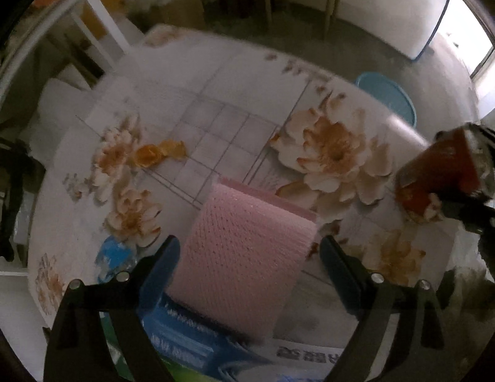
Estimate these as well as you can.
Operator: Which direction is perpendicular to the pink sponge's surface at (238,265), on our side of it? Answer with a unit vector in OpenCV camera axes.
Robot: [-0.11, -0.18, -0.98]
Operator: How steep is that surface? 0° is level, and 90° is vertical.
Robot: 1°.
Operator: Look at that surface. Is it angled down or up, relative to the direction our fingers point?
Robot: Up.
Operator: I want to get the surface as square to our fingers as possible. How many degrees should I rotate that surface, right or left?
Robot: Turn it 8° right.
